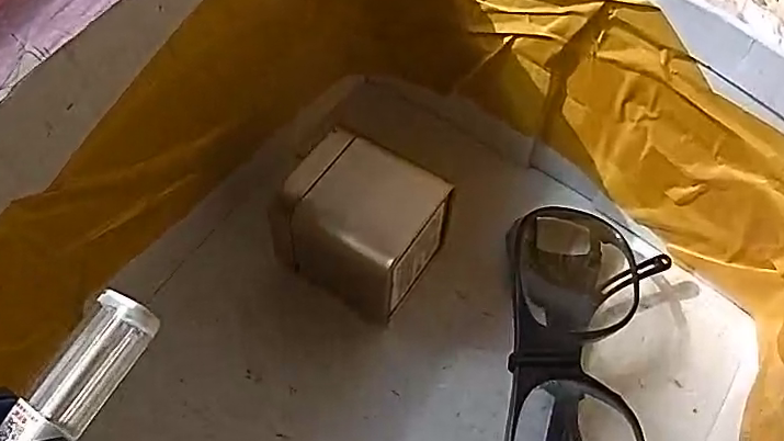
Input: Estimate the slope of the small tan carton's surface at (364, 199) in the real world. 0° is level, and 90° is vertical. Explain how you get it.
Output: Normal (right, down, forward): (0.03, -0.51, -0.86)
Up: (0.03, -0.54, -0.84)
Result: 2 degrees
